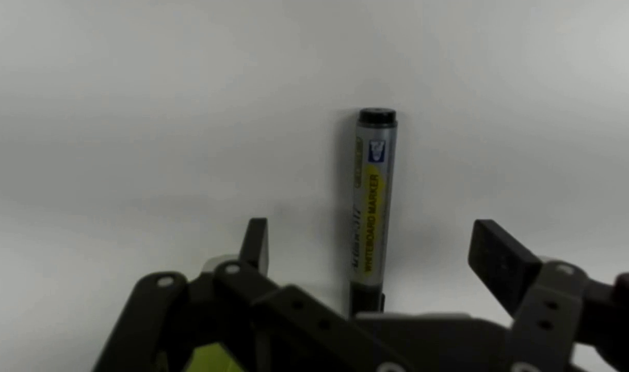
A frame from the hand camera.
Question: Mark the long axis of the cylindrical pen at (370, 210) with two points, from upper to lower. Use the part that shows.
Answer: (377, 108) and (363, 316)

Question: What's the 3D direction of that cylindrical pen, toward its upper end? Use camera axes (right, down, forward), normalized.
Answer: [0.01, -0.94, -0.33]

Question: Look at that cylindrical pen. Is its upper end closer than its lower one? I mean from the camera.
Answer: yes

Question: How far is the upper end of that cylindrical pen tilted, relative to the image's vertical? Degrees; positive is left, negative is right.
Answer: -4

